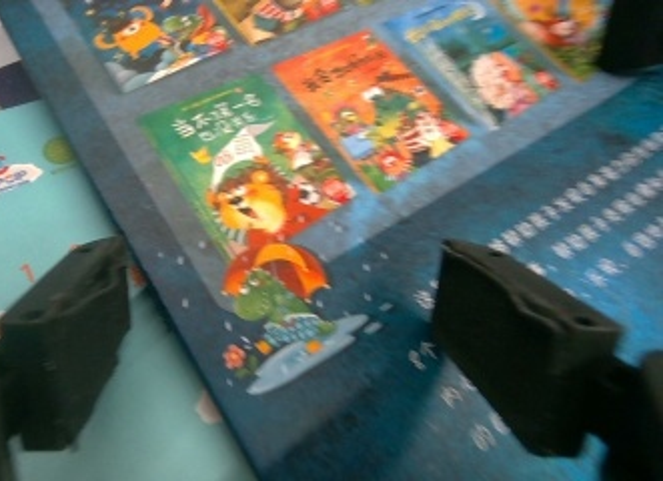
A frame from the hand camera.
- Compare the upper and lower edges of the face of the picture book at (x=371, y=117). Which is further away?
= The upper edge
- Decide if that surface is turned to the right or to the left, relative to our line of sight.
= To the right
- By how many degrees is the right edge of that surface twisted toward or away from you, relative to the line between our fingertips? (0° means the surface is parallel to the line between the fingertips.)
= 5° away from me
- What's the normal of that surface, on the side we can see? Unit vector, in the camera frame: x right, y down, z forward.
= [0.27, -0.42, -0.86]
